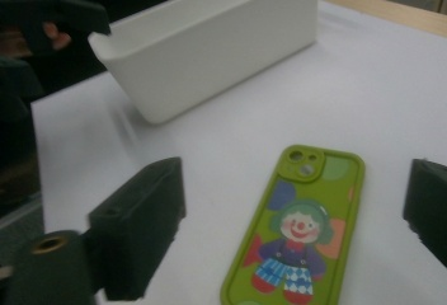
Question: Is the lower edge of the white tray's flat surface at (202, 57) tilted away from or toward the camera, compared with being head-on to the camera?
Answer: Away from the camera.

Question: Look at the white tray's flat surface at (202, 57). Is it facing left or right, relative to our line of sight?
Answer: Right.

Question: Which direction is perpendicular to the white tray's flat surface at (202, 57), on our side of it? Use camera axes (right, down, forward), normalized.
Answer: [0.44, 0.59, -0.68]

